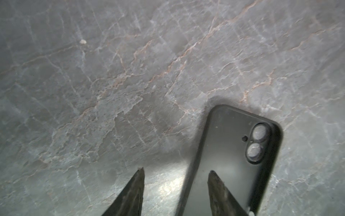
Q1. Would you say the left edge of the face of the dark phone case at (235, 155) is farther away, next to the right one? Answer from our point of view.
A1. No.

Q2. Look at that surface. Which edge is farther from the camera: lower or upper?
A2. The lower edge.

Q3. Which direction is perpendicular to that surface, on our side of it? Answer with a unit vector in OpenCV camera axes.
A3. x=0.09, y=0.08, z=-0.99

